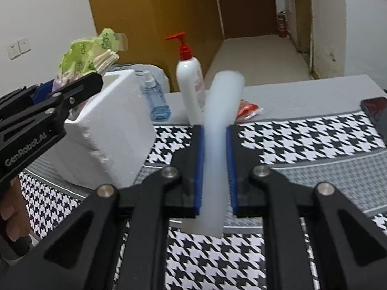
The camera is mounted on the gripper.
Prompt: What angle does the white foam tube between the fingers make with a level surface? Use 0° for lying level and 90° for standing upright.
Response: 29 deg

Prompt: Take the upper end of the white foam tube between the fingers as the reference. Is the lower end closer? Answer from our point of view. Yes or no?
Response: yes

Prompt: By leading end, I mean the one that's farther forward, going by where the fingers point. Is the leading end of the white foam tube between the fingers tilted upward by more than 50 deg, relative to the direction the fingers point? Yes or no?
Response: no

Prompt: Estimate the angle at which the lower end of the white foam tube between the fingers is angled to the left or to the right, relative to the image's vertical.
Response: to the left by 4 deg

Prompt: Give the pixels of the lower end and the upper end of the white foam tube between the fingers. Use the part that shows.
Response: (210, 236) and (222, 70)

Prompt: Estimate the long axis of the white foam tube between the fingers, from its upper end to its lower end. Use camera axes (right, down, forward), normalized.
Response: (-0.11, 0.95, -0.29)

